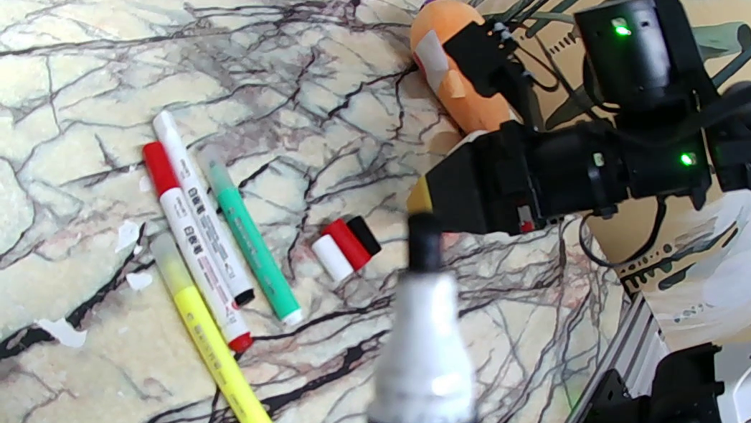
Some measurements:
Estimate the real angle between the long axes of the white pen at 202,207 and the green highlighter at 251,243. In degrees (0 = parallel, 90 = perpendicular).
0°
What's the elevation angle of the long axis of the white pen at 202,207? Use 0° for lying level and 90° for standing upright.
0°
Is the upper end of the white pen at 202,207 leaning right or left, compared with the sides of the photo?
Left
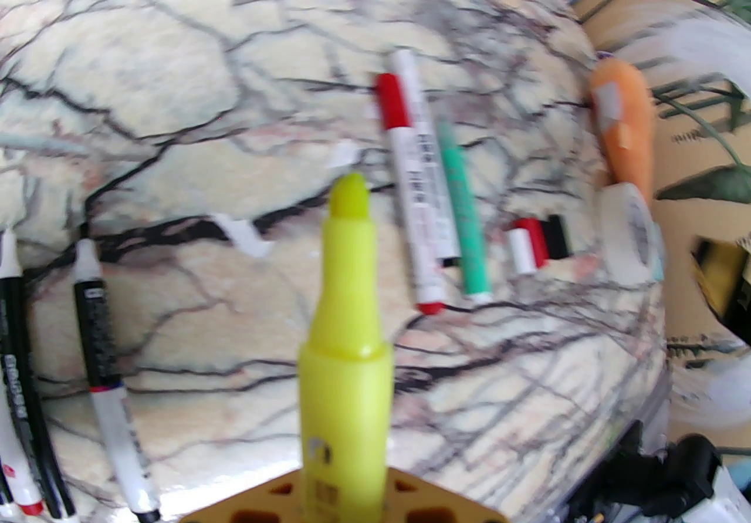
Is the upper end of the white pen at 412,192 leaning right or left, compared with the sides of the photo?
Left
